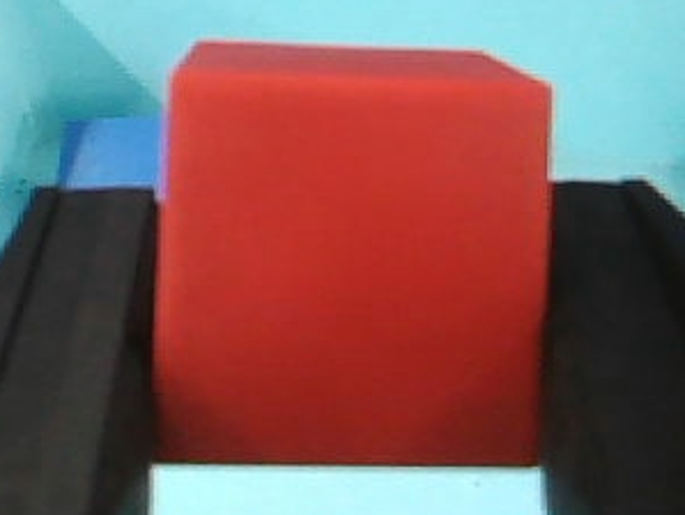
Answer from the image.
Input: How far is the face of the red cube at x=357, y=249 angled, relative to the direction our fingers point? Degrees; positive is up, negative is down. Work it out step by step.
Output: Normal (right, down, forward): x=0.09, y=0.42, z=-0.91
Fingers: x=-0.02, y=-0.59, z=0.81
Result: 12
